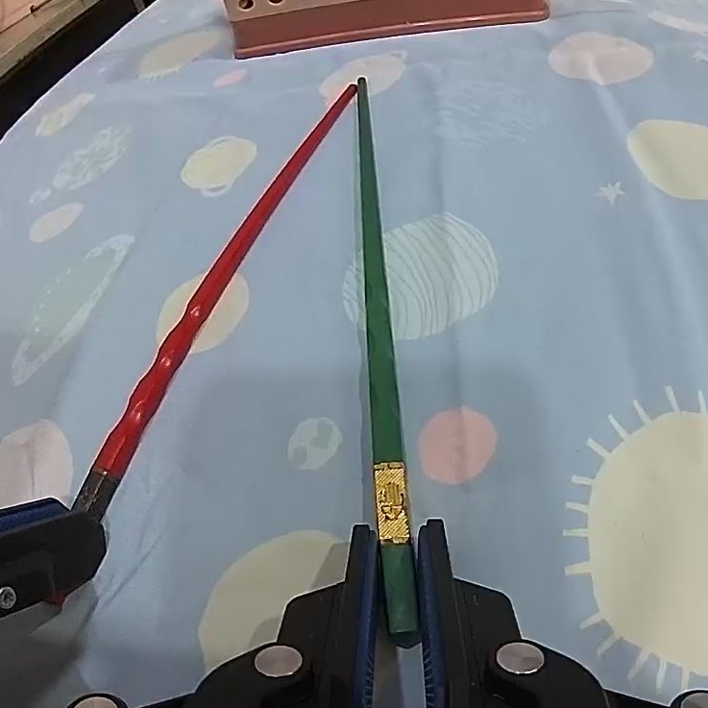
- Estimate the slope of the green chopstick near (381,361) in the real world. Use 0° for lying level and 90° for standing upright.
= 1 degree.
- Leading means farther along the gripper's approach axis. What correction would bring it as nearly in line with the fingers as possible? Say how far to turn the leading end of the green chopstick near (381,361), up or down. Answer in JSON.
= {"turn": "down", "degrees": 40}
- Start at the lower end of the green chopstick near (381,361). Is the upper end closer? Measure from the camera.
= No.
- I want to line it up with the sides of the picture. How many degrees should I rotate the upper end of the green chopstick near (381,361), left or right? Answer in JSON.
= {"turn": "right", "degrees": 4}
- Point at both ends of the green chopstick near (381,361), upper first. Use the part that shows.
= (361,77) and (403,645)
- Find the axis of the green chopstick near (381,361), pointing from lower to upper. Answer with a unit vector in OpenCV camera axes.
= [-0.03, -0.77, 0.64]
